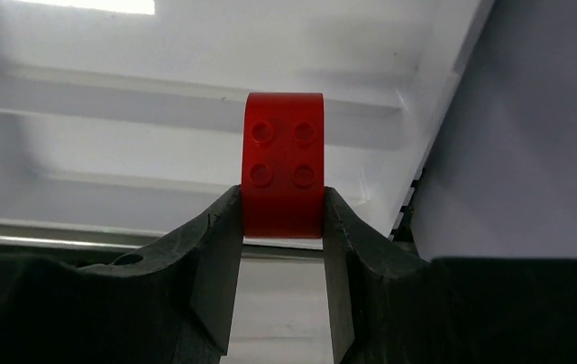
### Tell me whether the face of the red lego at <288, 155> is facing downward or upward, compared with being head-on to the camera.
upward

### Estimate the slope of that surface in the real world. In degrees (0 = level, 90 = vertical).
50 degrees

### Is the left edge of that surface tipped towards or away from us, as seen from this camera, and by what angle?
1 degree away from us

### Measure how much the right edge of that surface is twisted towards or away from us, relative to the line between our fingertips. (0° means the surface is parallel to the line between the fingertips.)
1 degree away from us

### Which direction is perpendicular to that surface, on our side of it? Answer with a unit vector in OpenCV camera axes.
x=-0.01, y=-0.15, z=-0.99

